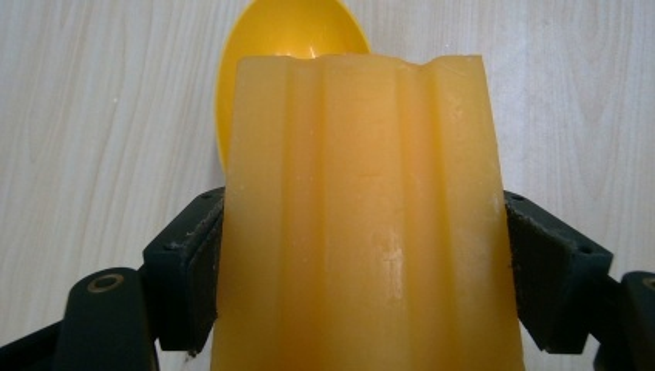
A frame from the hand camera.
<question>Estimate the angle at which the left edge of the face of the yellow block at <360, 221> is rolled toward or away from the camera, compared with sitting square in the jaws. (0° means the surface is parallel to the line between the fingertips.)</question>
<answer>1 degree away from the camera</answer>
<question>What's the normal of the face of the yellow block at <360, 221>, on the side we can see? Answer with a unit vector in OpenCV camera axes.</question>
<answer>x=-0.02, y=-0.21, z=-0.98</answer>
